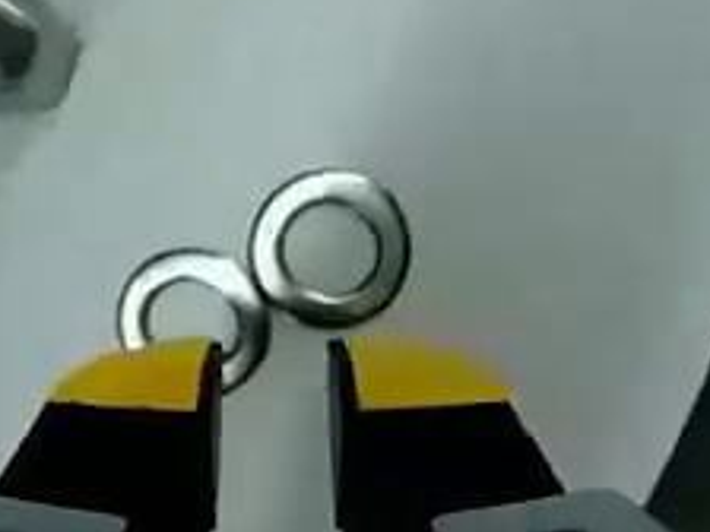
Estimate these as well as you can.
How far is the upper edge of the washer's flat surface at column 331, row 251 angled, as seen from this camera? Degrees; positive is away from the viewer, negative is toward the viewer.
-3
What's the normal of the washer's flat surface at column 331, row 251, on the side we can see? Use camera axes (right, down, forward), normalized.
x=0.01, y=0.07, z=-1.00
